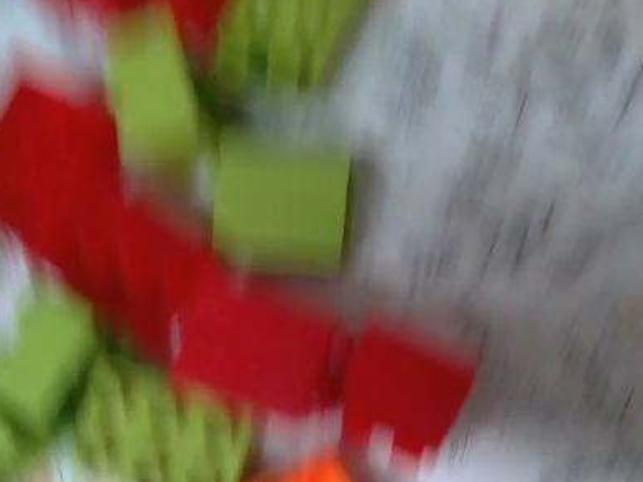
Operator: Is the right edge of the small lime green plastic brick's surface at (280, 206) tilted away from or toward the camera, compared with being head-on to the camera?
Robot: toward
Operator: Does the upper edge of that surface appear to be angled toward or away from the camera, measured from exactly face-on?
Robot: away
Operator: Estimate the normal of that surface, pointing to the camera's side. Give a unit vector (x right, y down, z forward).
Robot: x=-0.18, y=-0.22, z=-0.96
